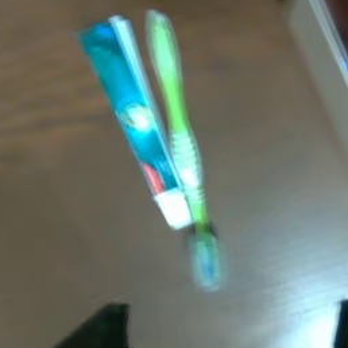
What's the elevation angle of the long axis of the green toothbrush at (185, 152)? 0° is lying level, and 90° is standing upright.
0°
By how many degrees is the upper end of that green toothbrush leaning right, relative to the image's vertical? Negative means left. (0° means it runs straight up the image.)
-12
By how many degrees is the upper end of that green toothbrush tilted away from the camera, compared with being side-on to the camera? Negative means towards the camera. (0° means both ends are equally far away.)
-2
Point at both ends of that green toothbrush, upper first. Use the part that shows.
(155, 10) and (214, 290)
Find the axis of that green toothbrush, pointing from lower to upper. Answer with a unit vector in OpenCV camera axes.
x=-0.21, y=-0.98, z=-0.07
